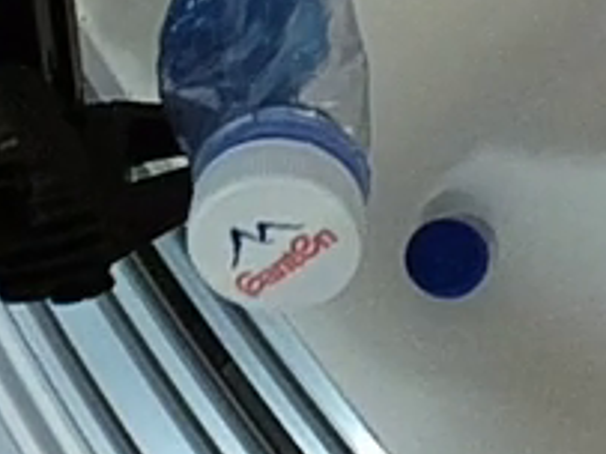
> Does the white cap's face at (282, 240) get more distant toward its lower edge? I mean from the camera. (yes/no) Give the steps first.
Normal (right, down, forward): (0.00, 0.58, -0.81)
Result: yes
